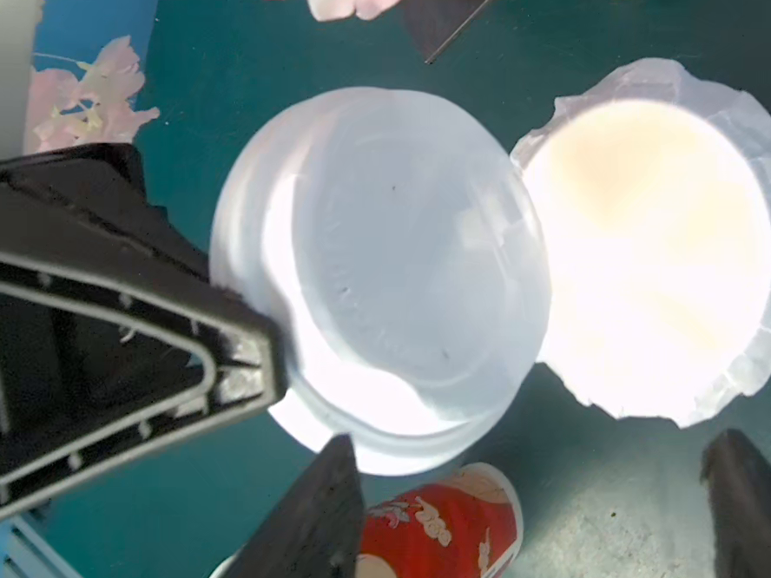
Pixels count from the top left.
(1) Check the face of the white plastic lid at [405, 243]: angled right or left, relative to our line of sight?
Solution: right
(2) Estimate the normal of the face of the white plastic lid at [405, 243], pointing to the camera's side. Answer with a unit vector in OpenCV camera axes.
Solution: (0.48, -0.05, -0.88)
